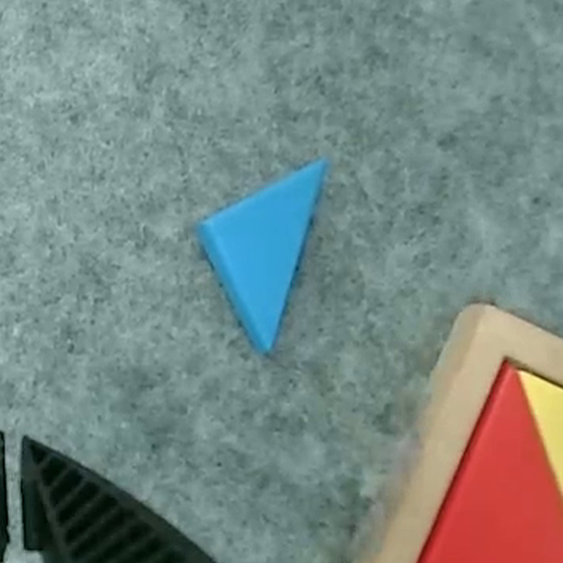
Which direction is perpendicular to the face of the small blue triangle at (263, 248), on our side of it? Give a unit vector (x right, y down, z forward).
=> (0.37, -0.14, -0.92)
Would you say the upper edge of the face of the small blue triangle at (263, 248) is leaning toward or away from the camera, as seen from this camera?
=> away
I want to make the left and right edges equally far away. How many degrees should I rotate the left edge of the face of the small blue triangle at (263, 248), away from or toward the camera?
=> turn it away from the camera by 20 deg
